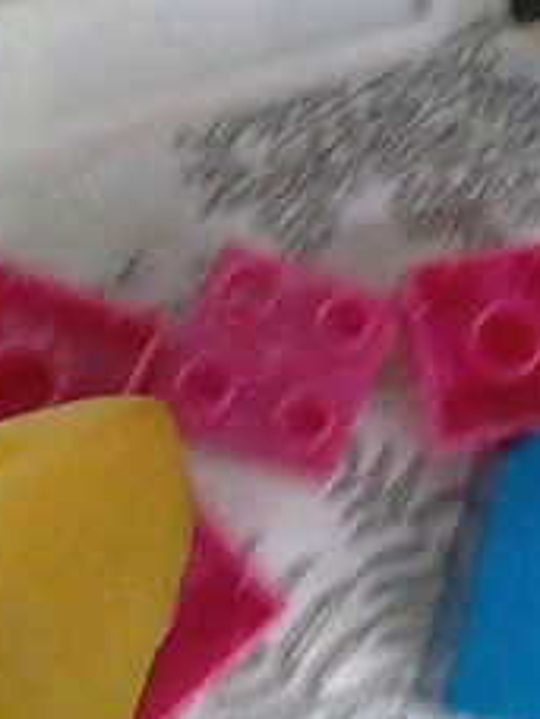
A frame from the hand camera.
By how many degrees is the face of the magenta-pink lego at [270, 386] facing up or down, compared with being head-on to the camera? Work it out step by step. Normal (right, down, forward): (0.02, -0.17, -0.98)
Result: Up by 9°.
